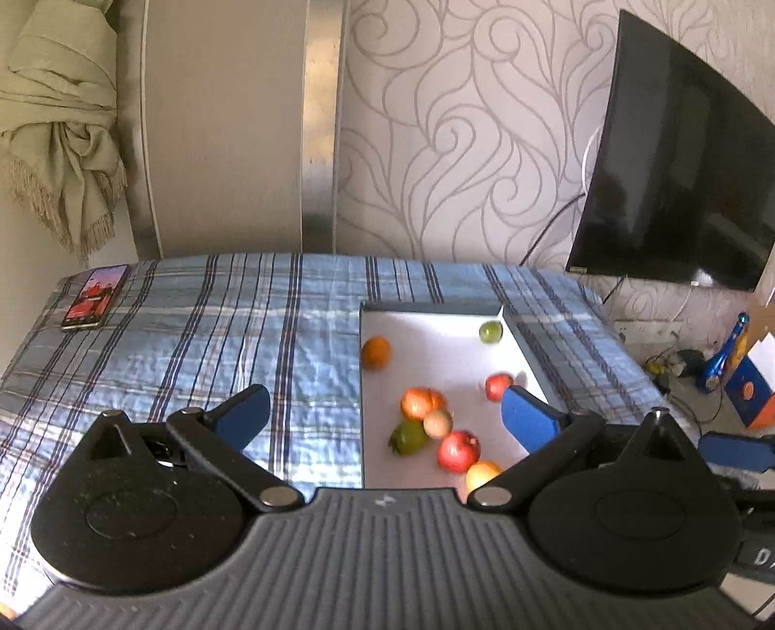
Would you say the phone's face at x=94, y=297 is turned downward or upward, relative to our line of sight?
upward

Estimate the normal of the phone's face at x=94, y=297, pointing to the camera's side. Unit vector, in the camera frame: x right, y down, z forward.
[0.09, -0.80, -0.60]

